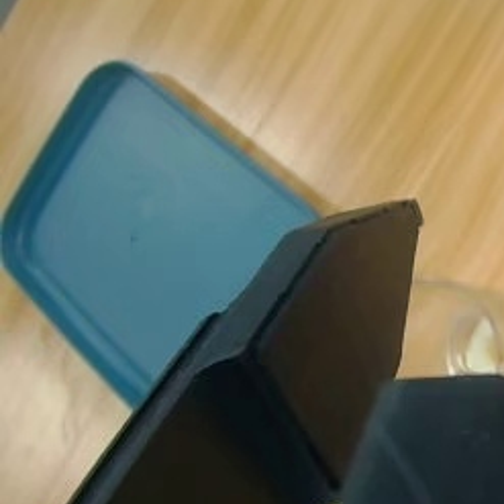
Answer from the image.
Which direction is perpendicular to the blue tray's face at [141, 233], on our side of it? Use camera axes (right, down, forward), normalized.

(-0.72, -0.08, -0.69)

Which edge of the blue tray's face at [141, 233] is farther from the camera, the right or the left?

The left edge

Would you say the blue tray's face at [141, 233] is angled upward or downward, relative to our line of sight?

Upward

